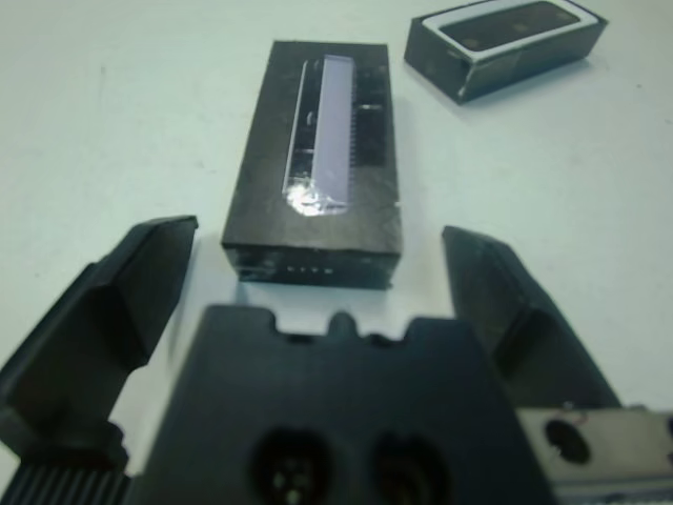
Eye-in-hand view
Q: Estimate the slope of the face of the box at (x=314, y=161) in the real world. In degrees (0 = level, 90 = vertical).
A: 1°
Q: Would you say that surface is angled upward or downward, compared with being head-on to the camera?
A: upward
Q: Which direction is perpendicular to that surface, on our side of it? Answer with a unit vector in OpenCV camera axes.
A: [0.03, -0.48, -0.88]
